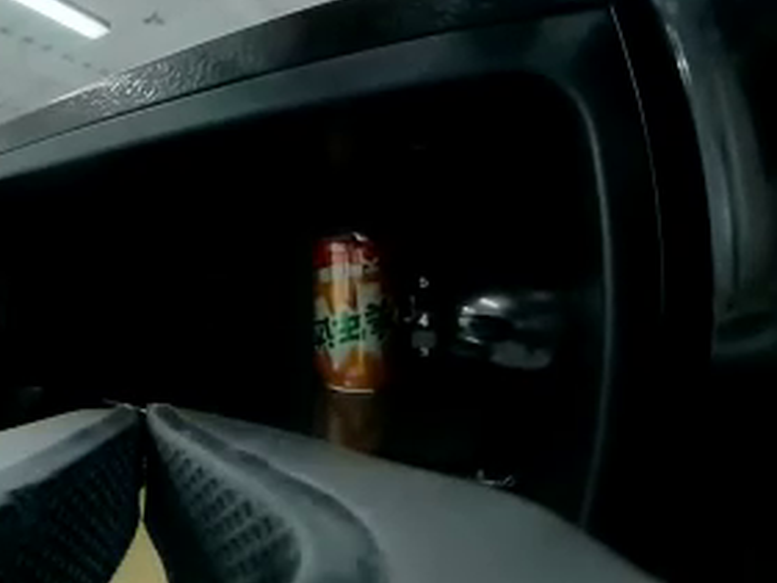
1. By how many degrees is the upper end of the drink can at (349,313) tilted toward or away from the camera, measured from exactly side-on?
7 degrees toward the camera
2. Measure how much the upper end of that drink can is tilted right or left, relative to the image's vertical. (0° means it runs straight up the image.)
2 degrees left
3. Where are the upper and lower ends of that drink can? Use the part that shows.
(344,237) and (351,391)
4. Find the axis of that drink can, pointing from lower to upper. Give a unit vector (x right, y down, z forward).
[-0.06, -1.00, -0.07]
